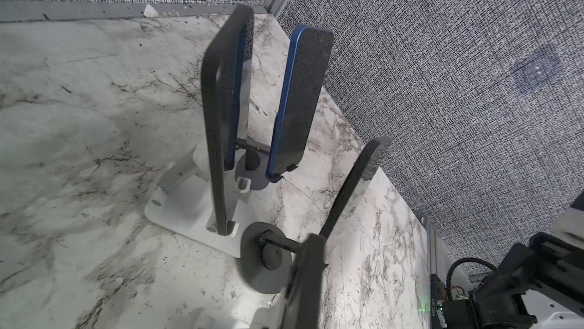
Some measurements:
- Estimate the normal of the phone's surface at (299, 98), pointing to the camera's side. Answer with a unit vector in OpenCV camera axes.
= x=0.79, y=0.44, z=-0.42
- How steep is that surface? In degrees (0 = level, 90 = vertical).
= 58°.
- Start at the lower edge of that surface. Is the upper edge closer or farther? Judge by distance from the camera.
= Closer.
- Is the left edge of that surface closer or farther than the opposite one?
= Closer.
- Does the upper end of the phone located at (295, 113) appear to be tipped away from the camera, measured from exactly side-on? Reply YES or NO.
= NO
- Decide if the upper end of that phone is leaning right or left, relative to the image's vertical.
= Right.
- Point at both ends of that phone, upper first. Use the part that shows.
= (317, 26) and (277, 183)
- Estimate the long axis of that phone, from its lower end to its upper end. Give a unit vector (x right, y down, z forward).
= x=0.27, y=-0.87, z=-0.42
